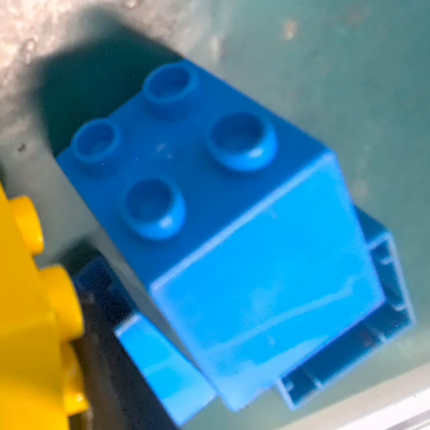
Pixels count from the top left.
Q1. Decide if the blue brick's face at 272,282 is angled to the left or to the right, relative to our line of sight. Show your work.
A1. Normal (right, down, forward): [0.57, 0.56, -0.60]
Result: right

